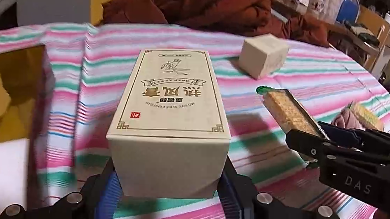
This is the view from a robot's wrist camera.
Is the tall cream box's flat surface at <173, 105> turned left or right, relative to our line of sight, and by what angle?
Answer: right by 2 degrees
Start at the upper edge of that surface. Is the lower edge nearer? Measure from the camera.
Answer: yes
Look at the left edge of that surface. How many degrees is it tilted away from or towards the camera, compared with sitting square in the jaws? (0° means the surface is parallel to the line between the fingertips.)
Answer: away by 1 degree
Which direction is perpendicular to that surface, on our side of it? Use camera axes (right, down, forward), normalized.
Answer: [0.07, -0.79, -0.61]
